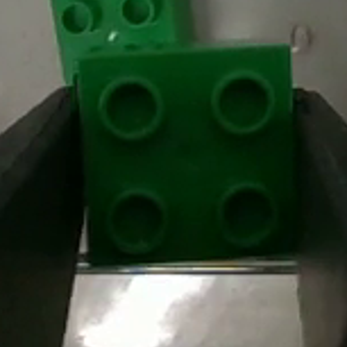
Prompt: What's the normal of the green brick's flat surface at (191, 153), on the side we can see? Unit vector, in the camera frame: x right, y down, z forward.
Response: (-0.13, 0.05, -0.99)

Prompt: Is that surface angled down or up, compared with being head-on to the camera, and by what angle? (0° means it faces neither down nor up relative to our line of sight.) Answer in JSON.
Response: {"direction": "down", "degrees": 2}

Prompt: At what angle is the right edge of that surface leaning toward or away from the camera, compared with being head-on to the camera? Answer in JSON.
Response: {"direction": "toward", "degrees": 6}

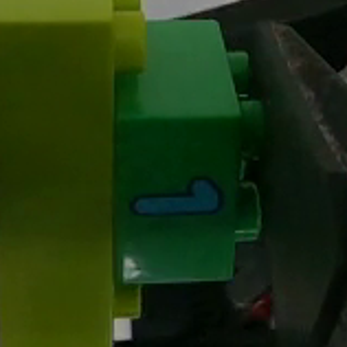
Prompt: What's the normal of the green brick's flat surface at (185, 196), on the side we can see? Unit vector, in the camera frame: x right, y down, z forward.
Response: (0.07, 0.55, -0.83)

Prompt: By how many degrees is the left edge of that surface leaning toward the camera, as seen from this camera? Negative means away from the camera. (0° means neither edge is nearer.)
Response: 6

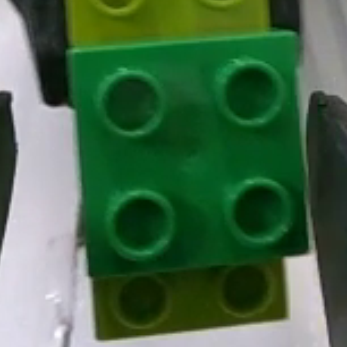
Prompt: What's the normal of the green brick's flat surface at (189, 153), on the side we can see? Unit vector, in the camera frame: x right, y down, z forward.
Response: (-0.01, 0.22, -0.97)

